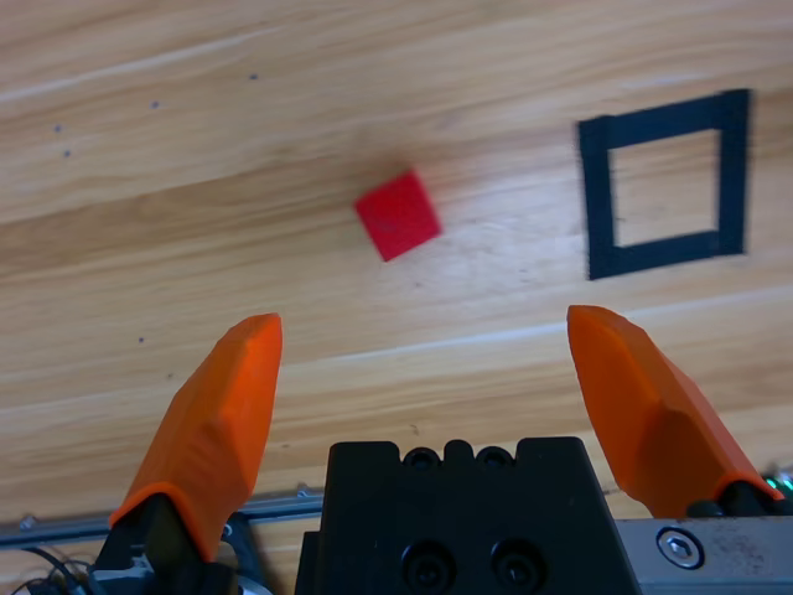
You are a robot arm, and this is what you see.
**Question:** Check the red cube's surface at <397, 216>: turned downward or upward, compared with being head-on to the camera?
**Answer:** down

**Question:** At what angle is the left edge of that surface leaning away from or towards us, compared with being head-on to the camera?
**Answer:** away by 3 deg

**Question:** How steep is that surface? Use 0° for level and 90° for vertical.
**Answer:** 1 deg

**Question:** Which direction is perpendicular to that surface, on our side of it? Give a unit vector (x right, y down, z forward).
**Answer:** [-0.06, 0.32, -0.95]

